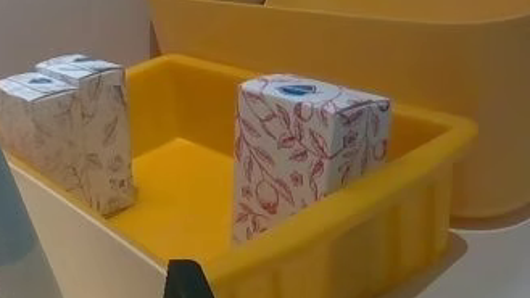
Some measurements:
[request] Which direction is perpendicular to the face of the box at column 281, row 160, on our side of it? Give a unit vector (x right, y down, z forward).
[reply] (-0.71, 0.28, -0.64)
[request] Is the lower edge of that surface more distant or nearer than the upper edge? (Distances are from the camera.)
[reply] more distant
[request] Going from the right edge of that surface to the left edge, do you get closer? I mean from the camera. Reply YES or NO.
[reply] NO
